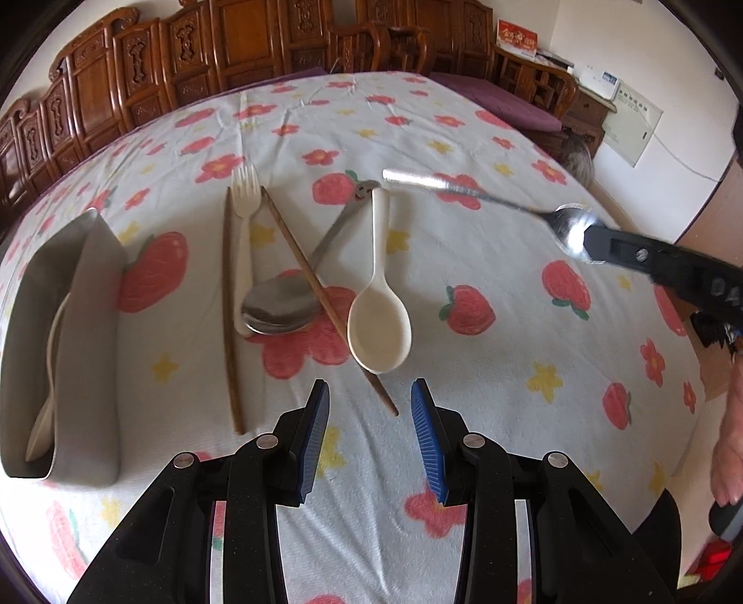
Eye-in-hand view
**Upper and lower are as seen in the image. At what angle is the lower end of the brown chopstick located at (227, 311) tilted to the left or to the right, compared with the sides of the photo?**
To the right by 3 degrees.

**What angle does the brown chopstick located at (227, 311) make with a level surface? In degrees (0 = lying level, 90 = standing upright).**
0 degrees.

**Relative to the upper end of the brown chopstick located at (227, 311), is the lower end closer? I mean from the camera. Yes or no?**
Yes.

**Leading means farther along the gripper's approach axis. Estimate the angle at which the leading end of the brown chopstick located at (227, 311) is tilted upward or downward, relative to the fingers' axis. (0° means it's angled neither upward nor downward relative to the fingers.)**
Upward by 46 degrees.

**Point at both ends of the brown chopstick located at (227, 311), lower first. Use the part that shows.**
(241, 435) and (230, 187)

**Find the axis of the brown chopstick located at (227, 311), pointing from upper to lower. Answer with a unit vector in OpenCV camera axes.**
x=0.30, y=0.82, z=-0.49

